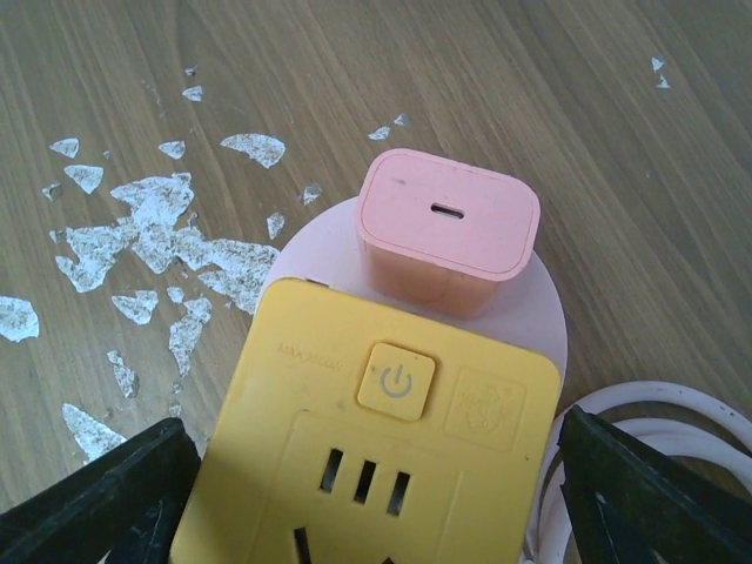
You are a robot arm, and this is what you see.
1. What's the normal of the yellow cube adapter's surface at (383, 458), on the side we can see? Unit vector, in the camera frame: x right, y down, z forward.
[-0.03, -0.21, -0.98]
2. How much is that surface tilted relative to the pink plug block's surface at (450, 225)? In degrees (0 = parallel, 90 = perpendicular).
2°.
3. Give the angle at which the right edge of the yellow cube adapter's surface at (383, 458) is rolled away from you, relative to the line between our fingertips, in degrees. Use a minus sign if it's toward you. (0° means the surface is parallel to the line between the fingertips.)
-1
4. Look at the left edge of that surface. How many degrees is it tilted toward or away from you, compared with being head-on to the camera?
1° away from me.
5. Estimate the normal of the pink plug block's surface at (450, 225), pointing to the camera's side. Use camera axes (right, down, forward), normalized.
[-0.04, -0.25, -0.97]
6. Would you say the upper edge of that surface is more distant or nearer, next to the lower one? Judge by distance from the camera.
More distant.
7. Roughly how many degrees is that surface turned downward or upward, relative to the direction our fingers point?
41° upward.
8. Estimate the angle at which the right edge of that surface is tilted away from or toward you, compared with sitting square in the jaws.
1° toward me.
